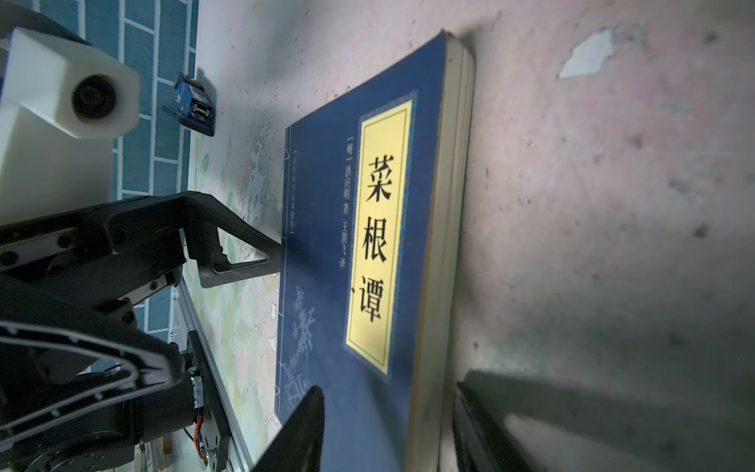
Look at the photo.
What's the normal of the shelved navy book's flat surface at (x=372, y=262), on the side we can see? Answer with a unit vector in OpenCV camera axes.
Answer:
(-0.75, -0.06, -0.66)
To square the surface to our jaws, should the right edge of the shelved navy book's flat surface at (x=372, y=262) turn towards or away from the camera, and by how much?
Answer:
Turn it 48° away from the camera.
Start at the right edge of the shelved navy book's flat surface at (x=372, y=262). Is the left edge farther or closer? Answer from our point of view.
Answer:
Farther.
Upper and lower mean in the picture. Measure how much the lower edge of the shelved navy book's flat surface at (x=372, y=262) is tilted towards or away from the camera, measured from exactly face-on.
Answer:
0°.
